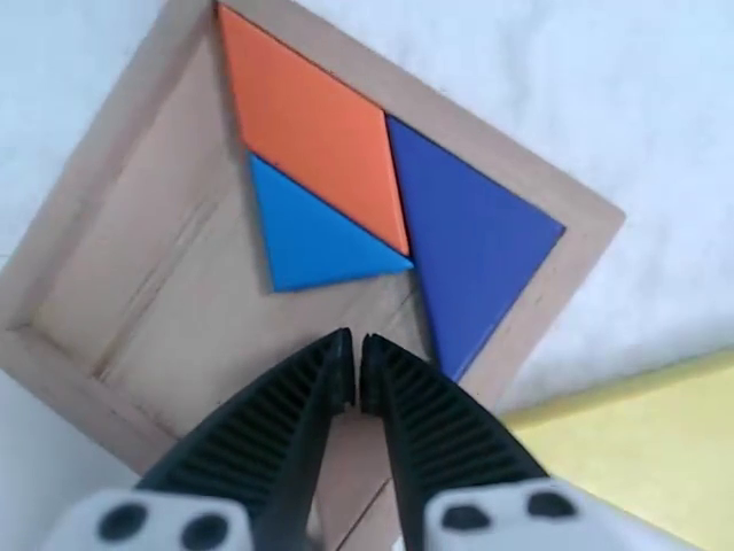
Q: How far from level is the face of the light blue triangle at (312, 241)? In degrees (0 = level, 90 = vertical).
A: 1°
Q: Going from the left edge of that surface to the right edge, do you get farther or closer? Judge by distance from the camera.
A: closer
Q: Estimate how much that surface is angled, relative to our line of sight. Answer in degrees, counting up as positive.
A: 0
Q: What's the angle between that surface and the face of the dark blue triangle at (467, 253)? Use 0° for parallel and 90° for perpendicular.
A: 1°
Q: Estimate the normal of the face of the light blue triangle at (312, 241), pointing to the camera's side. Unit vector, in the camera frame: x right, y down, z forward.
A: x=-0.14, y=0.06, z=-0.99
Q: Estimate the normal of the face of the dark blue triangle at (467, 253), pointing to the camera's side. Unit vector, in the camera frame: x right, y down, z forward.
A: x=-0.12, y=0.05, z=-0.99
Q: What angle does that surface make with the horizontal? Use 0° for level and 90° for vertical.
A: 1°
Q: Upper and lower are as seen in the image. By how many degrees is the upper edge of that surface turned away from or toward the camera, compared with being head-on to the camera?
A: 0°
